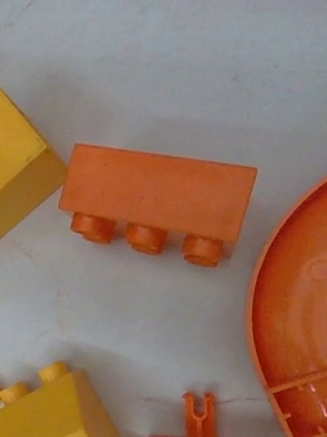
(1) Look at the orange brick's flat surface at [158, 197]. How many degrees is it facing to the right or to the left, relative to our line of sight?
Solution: 6° left
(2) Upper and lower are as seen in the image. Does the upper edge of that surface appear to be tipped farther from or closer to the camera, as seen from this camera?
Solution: farther
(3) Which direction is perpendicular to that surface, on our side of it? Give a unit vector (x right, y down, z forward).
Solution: [-0.09, -0.17, -0.98]
